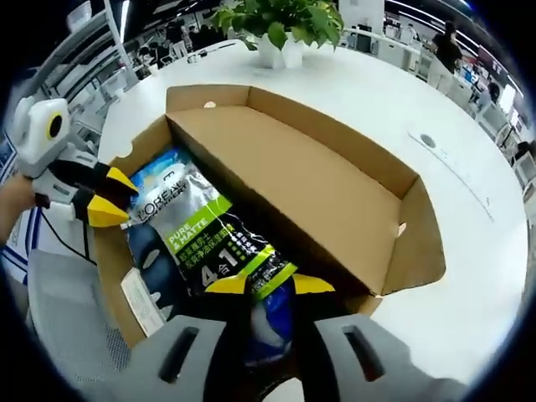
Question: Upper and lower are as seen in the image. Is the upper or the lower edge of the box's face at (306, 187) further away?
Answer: The upper edge.

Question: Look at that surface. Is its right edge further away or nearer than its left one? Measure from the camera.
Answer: Further away.

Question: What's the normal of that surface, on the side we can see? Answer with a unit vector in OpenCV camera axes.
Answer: (0.25, -0.73, -0.64)

